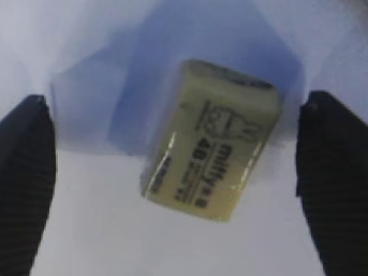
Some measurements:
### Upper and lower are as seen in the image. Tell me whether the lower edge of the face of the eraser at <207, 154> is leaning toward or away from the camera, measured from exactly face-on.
away

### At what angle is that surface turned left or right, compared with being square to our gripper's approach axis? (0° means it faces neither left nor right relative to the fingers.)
3 degrees left

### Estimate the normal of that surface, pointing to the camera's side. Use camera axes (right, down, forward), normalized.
(-0.02, 0.55, -0.83)

